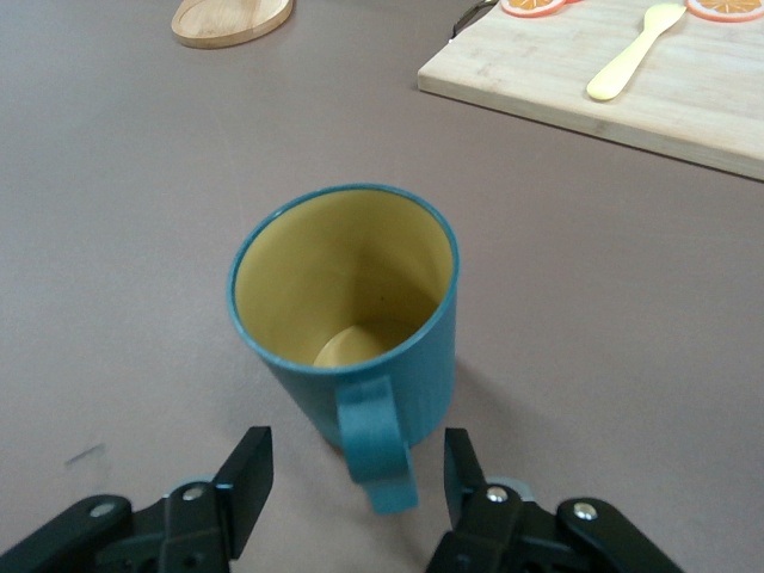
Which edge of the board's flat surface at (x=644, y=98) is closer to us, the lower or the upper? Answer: Lower.
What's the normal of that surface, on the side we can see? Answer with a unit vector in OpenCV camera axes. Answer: (-0.13, -0.58, -0.80)
